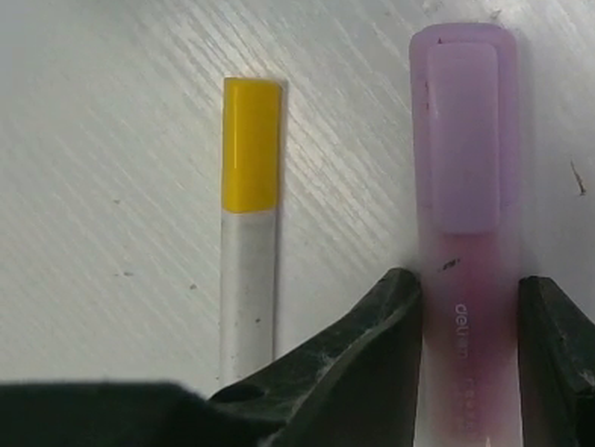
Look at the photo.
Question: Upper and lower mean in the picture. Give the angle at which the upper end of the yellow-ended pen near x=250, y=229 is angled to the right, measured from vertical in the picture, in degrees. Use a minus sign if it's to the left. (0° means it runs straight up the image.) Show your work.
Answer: Ends: upper x=254, y=79; lower x=247, y=382
Result: 1

